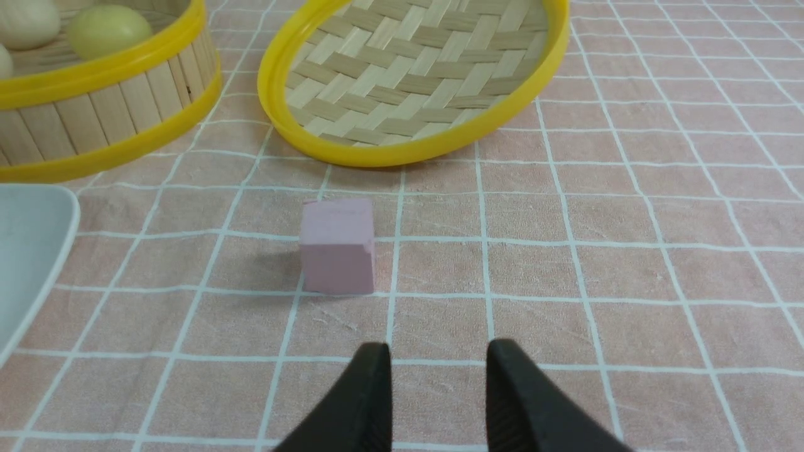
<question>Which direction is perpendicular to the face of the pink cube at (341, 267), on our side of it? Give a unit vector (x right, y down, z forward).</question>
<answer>[-0.03, 0.64, -0.77]</answer>
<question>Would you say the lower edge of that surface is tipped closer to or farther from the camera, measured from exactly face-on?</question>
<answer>Farther</answer>
